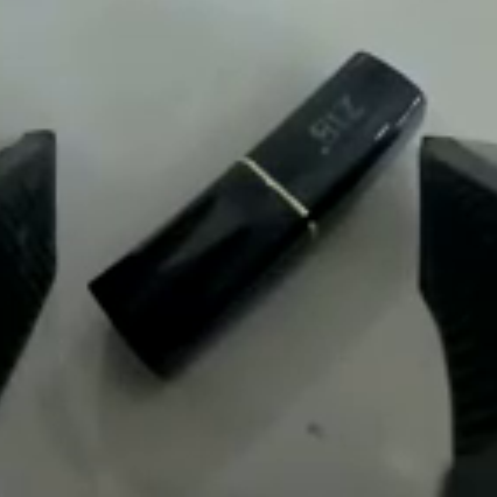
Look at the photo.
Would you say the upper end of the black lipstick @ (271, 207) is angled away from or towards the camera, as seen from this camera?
Away.
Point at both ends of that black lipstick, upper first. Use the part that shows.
(395, 68) and (127, 344)
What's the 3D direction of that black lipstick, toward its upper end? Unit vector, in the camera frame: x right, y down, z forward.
[0.70, -0.70, 0.15]
